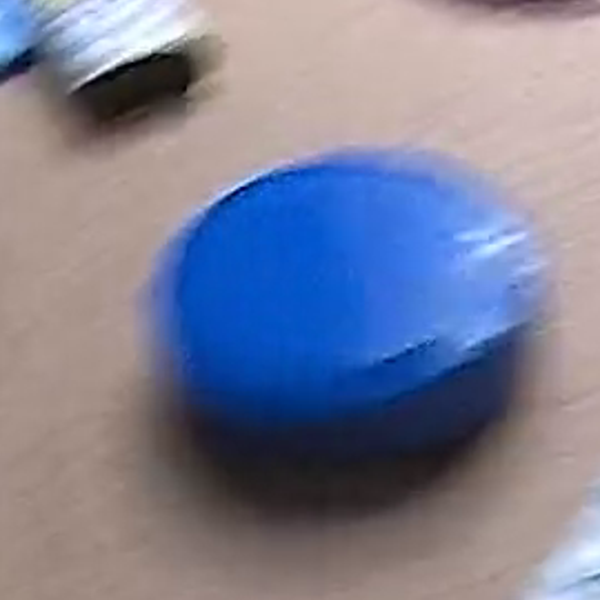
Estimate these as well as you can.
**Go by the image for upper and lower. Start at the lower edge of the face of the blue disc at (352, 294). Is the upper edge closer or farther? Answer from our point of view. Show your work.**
Normal (right, down, forward): (-0.24, -0.67, -0.70)
Result: Farther

